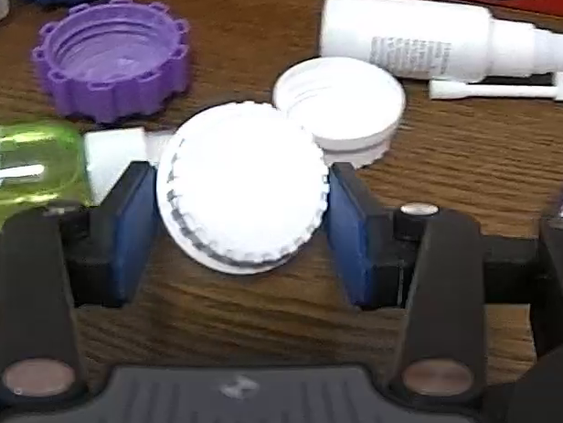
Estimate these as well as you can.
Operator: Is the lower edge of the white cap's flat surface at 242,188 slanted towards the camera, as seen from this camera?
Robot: Yes
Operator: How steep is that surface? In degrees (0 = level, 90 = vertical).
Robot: 34°
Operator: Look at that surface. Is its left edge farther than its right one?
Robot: No
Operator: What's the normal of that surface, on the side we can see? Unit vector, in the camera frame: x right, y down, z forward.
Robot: [0.24, -0.15, -0.96]
